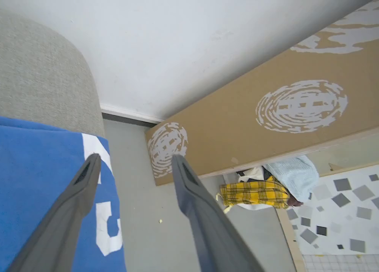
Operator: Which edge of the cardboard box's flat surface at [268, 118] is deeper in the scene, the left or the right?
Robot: left
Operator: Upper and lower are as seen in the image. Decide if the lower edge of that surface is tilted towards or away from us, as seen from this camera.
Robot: towards
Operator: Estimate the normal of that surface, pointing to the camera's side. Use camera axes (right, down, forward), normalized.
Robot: x=-0.66, y=-0.08, z=-0.74
